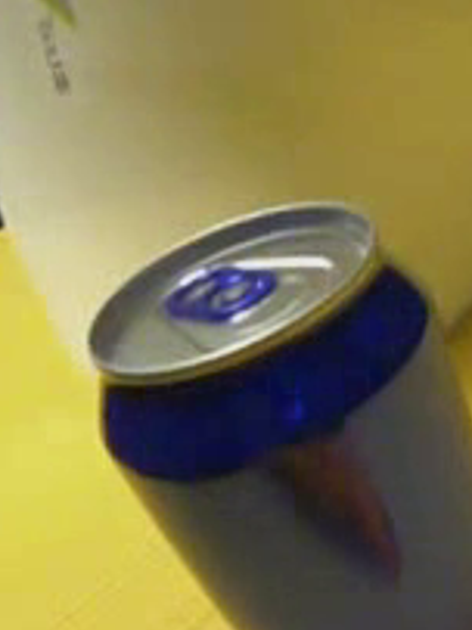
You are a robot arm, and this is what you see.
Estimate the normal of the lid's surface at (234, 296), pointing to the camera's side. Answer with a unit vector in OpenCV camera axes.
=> (-0.37, -0.81, -0.45)
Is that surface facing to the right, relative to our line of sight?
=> No
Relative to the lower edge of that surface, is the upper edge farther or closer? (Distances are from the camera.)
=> Farther
